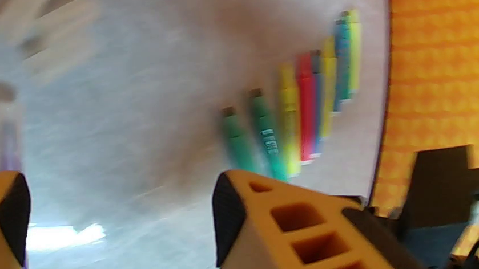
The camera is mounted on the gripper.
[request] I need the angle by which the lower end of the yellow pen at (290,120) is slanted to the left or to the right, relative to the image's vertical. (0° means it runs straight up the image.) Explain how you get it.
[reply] Ends: lower (291,176); upper (286,62)
Result: Right by 2 degrees.
